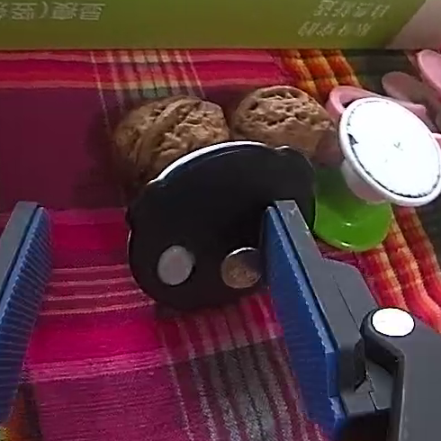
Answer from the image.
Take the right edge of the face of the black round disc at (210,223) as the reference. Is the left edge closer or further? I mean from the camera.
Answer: Closer
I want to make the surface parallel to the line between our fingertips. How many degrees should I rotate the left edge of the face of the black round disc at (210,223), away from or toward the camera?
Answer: Turn it 19 deg away from the camera
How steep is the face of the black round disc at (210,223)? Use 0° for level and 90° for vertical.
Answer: 49 deg
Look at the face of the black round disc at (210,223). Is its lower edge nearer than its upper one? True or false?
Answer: False
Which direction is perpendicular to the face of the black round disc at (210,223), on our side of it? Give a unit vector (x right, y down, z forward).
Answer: x=0.44, y=0.42, z=-0.79
